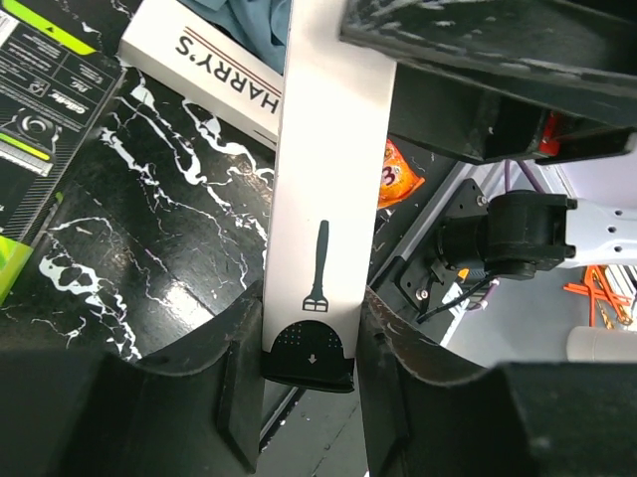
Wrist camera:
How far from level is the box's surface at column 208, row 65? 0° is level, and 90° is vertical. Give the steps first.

Normal (right, down, forward): (0.51, -0.05, -0.86)
Up: (0.51, -0.09, -0.86)
Result: 2 degrees

